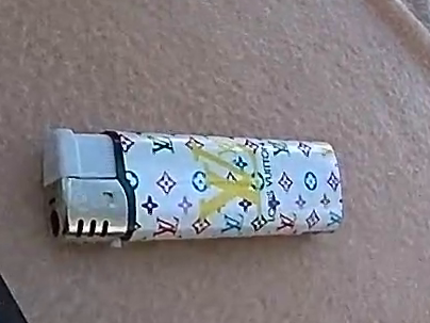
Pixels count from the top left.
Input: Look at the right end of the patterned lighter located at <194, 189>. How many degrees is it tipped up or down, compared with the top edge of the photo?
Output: 0 deg
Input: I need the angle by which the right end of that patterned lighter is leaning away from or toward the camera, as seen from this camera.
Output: away from the camera by 36 deg
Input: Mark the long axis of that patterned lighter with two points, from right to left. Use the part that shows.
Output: <344, 186> and <42, 188>
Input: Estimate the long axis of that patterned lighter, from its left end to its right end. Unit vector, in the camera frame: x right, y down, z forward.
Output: (0.82, 0.02, 0.58)
